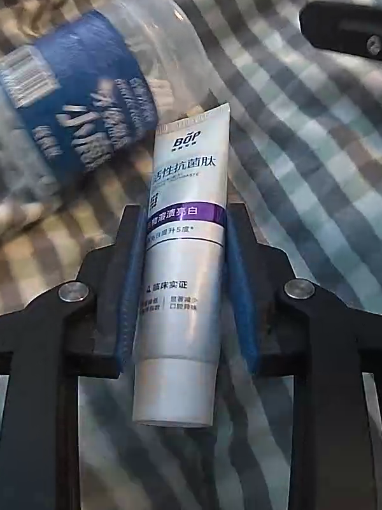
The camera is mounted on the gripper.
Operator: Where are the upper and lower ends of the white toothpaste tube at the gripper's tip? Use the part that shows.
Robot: (194, 101) and (173, 427)
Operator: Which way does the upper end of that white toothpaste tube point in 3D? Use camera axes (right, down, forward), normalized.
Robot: [0.04, -0.88, 0.48]
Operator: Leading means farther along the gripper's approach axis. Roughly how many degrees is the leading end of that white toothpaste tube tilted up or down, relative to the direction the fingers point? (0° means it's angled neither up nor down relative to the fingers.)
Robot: up by 26°
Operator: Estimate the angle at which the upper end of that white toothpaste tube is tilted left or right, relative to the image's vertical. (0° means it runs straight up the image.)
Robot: right by 4°
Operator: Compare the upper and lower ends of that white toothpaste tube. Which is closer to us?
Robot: lower
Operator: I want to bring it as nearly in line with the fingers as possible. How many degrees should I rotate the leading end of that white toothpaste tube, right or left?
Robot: turn it left by 4°
